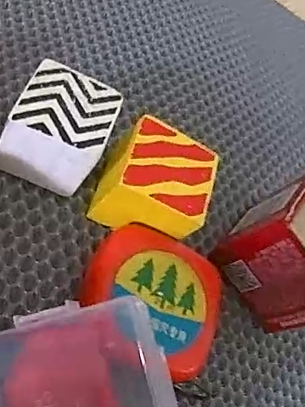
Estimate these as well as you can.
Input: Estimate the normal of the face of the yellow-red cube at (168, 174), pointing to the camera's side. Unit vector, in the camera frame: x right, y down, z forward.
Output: [0.40, -0.30, -0.86]
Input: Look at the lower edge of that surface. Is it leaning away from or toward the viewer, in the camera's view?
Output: Toward the viewer.
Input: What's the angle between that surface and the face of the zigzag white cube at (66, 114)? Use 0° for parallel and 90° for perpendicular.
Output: 2 degrees.
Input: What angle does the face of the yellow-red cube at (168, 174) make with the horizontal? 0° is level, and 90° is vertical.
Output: 5 degrees.
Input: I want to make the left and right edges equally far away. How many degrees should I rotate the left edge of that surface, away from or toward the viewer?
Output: Turn it 28 degrees away from the viewer.
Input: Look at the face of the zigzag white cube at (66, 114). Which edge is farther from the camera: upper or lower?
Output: The upper edge.
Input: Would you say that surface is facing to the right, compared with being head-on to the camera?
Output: Yes.
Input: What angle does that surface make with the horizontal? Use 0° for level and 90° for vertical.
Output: 5 degrees.
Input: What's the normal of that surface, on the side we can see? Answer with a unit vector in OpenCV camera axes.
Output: [0.43, -0.29, -0.86]
